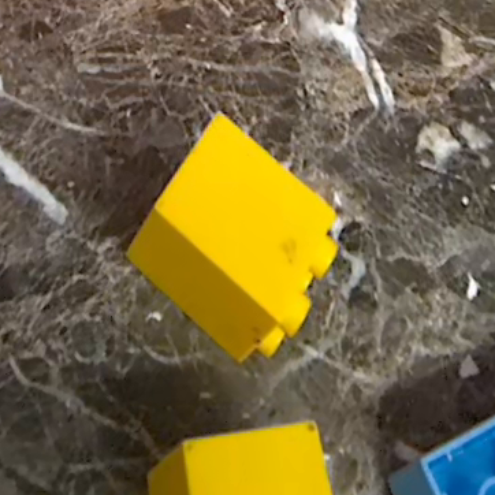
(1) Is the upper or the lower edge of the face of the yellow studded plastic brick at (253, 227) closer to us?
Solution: The lower edge.
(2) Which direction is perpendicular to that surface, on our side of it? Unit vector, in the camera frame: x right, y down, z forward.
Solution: x=0.32, y=-0.33, z=-0.89
